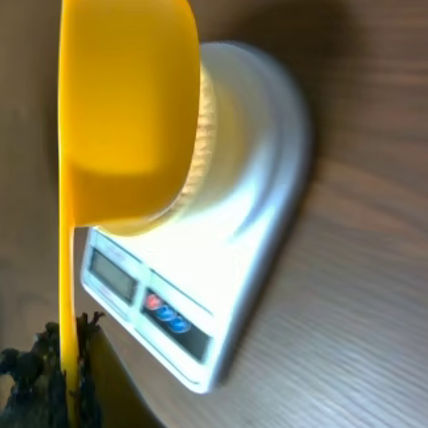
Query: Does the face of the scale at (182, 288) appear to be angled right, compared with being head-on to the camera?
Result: no
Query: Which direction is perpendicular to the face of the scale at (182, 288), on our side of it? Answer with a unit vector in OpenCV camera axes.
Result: (-0.62, 0.02, -0.78)
